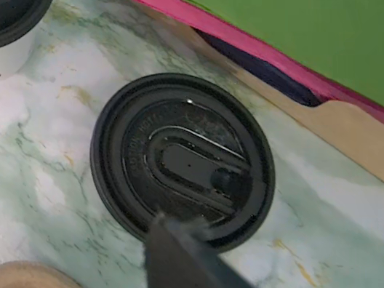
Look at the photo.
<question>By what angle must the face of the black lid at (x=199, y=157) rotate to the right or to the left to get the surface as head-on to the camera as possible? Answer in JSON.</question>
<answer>{"turn": "left", "degrees": 8}</answer>
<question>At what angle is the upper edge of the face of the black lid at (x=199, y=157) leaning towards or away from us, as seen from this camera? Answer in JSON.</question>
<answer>{"direction": "towards", "degrees": 2}</answer>
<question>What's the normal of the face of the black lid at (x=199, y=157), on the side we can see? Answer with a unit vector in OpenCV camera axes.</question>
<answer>x=0.12, y=0.02, z=-0.99</answer>
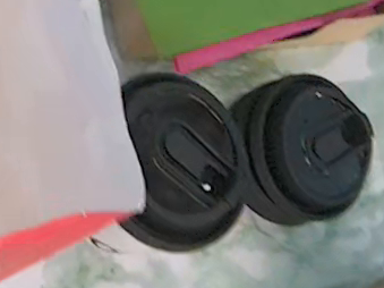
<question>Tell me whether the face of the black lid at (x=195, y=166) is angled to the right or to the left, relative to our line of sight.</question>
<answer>Right</answer>
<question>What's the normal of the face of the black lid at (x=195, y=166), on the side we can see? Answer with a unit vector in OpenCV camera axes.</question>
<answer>x=0.39, y=-0.31, z=-0.87</answer>
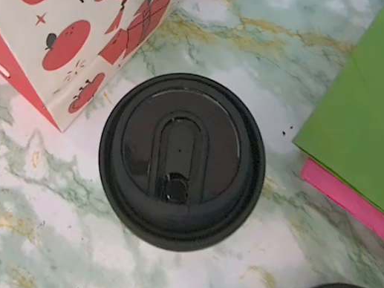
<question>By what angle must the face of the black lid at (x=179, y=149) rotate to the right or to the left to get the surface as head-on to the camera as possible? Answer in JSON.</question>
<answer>{"turn": "none", "degrees": 0}</answer>
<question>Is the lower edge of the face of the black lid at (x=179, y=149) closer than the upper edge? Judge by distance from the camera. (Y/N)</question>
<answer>Y</answer>
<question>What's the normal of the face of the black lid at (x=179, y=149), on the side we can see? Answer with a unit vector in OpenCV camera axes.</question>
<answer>x=0.03, y=-0.33, z=-0.94</answer>
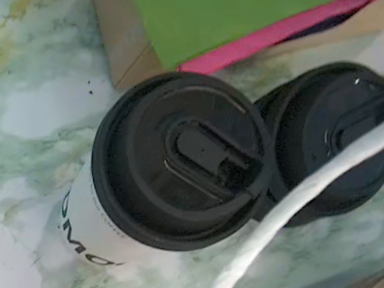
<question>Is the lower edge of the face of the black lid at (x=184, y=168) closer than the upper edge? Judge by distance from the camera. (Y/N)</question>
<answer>Y</answer>
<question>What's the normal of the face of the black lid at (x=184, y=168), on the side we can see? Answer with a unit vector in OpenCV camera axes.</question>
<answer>x=0.43, y=-0.38, z=-0.82</answer>
